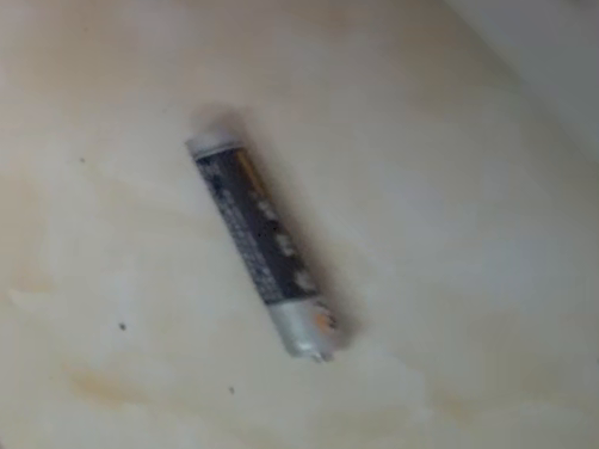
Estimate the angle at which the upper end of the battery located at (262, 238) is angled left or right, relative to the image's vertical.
26° left.
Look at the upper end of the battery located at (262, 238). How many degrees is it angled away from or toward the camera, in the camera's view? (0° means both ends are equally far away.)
2° away from the camera.
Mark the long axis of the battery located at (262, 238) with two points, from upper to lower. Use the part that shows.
(208, 128) and (323, 360)
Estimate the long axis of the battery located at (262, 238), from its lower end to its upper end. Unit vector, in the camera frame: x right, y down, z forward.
x=-0.34, y=-0.94, z=0.04
